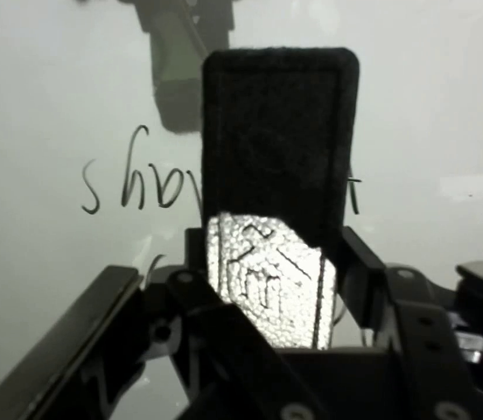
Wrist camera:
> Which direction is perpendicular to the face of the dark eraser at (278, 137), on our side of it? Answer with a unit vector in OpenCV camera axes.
x=0.01, y=0.19, z=-0.98
